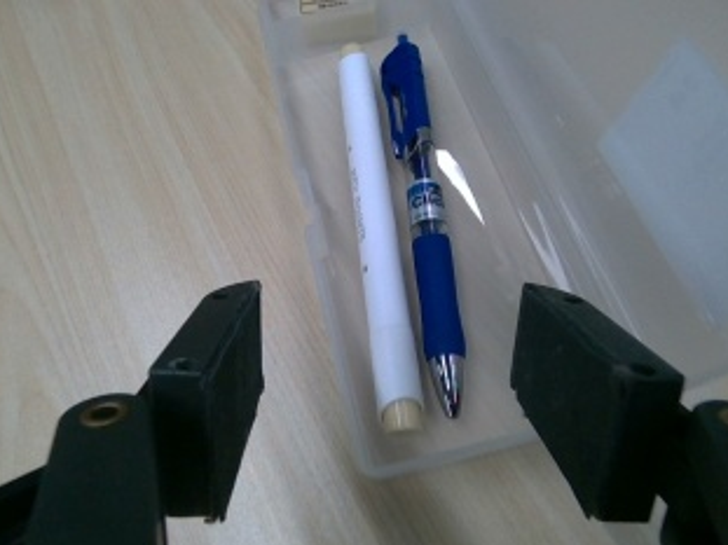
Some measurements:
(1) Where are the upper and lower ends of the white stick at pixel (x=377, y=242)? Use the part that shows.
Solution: (x=349, y=45) and (x=403, y=430)
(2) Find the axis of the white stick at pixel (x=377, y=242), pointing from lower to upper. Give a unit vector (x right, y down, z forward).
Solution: x=-0.11, y=-0.88, z=0.47
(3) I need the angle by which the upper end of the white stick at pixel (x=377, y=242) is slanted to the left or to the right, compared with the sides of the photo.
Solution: to the left by 8 degrees
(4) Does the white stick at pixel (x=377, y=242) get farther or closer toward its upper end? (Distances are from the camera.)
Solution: farther
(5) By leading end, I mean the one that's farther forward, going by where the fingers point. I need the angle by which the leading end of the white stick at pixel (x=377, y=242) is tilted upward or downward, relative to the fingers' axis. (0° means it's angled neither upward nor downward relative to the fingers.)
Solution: upward by 45 degrees
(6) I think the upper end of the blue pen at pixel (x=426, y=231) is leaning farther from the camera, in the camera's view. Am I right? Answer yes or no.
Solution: yes
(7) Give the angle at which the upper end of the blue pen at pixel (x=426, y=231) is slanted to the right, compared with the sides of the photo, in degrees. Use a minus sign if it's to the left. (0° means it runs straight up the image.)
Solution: -9
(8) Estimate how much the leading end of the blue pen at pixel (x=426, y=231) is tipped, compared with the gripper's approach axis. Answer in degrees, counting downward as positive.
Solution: -45
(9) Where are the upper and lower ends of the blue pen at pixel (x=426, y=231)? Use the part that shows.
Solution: (x=395, y=37) and (x=456, y=417)
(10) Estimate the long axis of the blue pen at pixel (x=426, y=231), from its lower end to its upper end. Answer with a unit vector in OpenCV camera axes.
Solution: x=-0.08, y=-0.88, z=0.47
